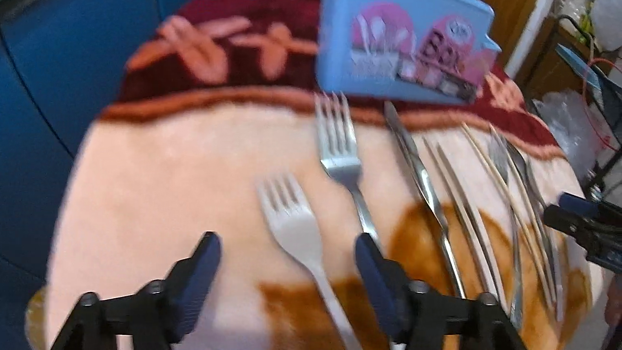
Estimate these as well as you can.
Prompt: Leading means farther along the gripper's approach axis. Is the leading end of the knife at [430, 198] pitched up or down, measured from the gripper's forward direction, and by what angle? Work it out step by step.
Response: Ends: upper [384, 102]; lower [462, 299]
Axis, lower to upper (right, down, forward): [-0.20, -0.85, 0.49]
Fingers: [-0.09, -0.28, 0.96]
Result: Up by 43°.

